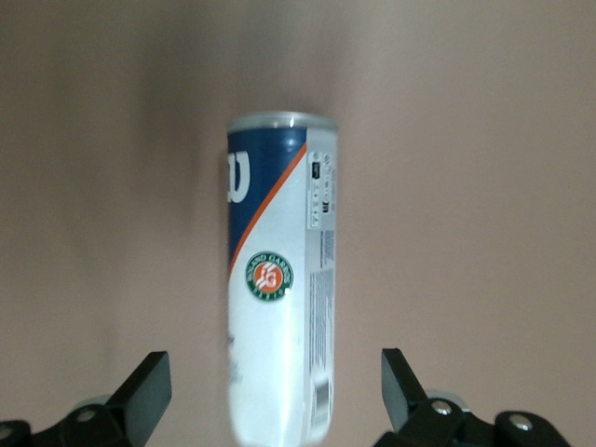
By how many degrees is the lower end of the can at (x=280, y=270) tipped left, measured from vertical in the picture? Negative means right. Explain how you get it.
Ends: lower (x=282, y=446); upper (x=278, y=111)
Result: -1

